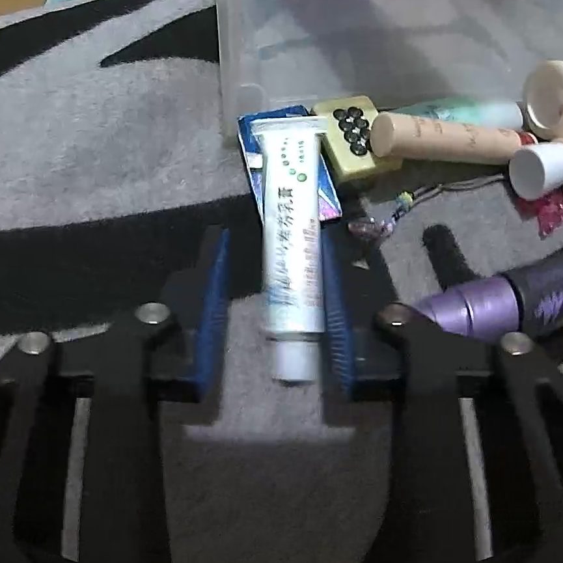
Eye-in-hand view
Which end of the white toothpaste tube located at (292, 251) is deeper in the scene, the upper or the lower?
Upper.

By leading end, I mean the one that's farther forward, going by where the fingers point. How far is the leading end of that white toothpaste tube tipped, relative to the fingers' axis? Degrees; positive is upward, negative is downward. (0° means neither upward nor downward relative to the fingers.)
48

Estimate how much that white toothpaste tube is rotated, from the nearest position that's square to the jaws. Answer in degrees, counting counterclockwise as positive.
2

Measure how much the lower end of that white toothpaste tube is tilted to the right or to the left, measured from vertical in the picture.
Right by 2 degrees.

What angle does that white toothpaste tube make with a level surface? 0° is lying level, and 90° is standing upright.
13 degrees.

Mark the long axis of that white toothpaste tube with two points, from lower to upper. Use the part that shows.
(296, 383) and (287, 117)

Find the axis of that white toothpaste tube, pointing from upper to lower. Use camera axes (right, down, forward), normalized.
x=0.02, y=0.99, z=-0.10

